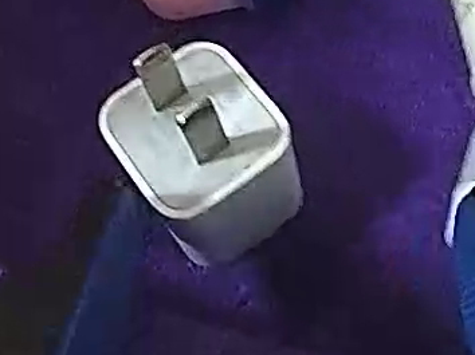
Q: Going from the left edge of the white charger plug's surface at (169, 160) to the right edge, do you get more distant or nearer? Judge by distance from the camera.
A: Nearer.
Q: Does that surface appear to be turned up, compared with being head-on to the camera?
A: Yes.
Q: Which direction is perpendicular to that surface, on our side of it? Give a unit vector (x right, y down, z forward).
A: [-0.16, -0.36, -0.92]
